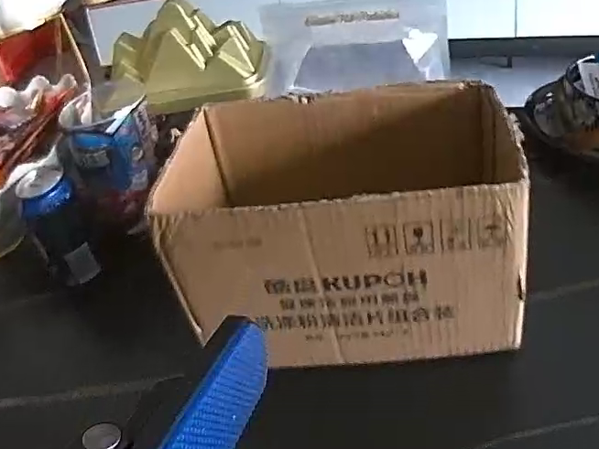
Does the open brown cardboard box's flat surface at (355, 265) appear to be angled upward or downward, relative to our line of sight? downward
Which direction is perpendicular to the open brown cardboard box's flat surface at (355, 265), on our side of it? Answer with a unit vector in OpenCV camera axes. x=-0.12, y=0.63, z=-0.76
